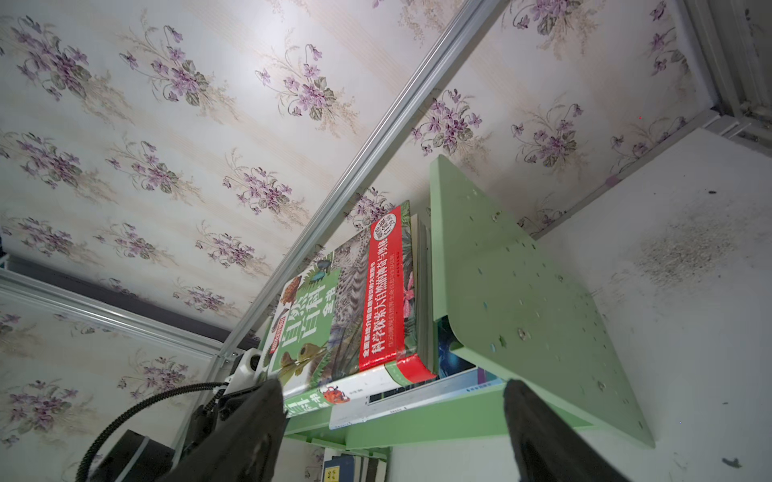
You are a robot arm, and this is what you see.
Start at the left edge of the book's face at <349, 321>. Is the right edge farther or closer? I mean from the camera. closer
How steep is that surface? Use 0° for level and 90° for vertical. 10 deg
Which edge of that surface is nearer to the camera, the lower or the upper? the lower edge
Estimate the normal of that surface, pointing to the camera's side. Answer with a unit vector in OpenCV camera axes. x=-0.66, y=-0.54, z=-0.52
